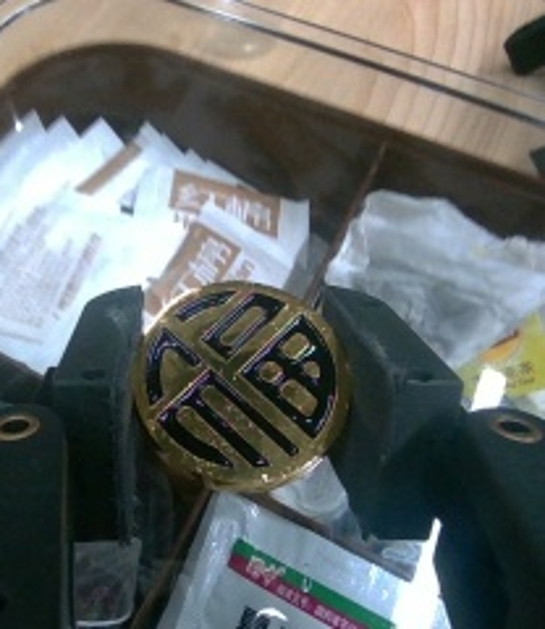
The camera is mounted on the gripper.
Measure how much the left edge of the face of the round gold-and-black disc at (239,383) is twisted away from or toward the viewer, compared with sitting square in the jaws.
6 deg away from the viewer

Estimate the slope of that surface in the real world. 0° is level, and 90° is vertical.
6 deg

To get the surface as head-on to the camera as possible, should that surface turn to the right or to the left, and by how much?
0 deg

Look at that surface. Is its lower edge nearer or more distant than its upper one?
nearer

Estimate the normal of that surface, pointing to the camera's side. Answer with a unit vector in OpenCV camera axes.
(0.05, -0.45, -0.89)

